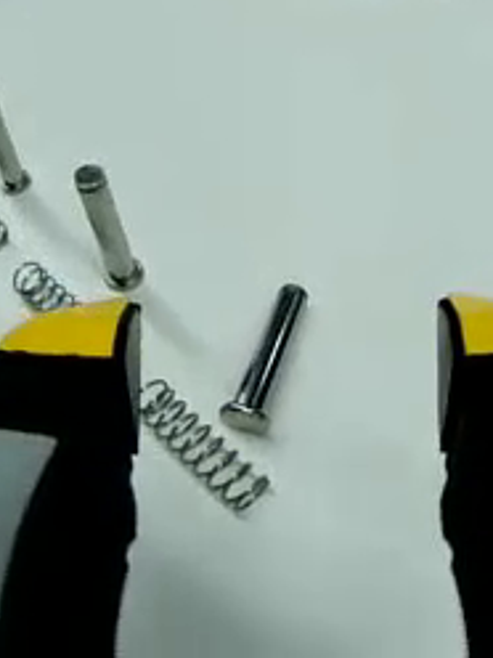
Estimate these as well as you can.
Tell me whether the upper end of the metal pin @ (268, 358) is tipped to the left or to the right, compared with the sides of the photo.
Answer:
To the right
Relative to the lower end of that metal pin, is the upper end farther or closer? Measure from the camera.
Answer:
Farther
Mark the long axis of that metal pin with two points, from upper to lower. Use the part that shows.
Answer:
(296, 285) and (238, 430)
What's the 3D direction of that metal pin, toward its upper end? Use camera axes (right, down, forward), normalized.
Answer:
(0.34, -0.79, 0.51)
